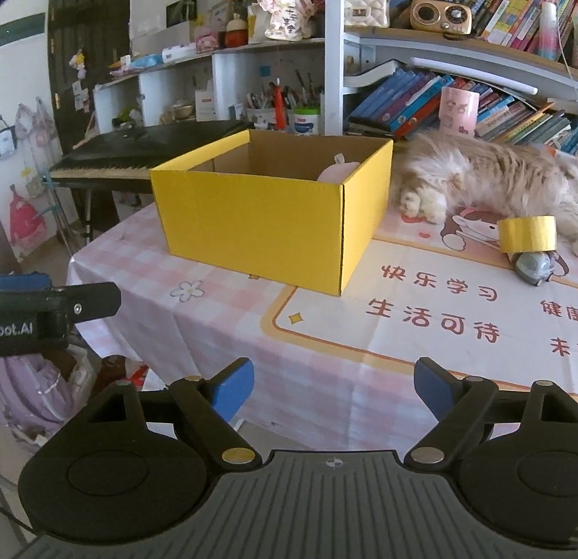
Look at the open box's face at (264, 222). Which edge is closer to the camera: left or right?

Right.

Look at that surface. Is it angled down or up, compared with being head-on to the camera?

Down.

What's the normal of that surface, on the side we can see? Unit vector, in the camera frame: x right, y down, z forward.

(-0.43, 0.58, -0.69)

